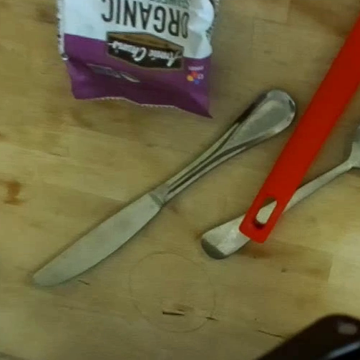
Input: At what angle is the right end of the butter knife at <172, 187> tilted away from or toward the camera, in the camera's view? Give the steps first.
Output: Ends: right <291, 97>; left <39, 288>
Axis, left to right (right, down, forward): (0.68, -0.54, -0.49)
Result: 33° toward the camera
